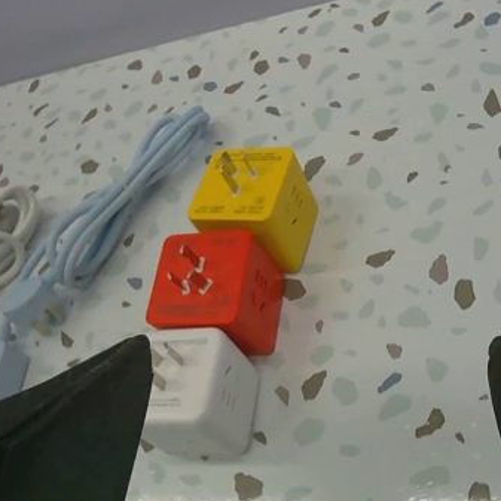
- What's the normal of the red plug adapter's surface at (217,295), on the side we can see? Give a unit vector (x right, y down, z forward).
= (-0.40, -0.45, -0.80)
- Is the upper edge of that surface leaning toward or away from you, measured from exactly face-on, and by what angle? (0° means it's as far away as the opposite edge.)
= away by 26°
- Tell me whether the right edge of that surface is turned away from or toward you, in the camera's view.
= toward
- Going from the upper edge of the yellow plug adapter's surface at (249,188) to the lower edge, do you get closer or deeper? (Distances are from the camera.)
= closer
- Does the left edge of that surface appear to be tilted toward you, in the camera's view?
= no
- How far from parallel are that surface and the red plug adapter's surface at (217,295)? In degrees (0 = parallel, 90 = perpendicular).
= 8°
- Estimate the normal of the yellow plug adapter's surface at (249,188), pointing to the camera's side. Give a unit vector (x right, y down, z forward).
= (-0.38, -0.56, -0.74)
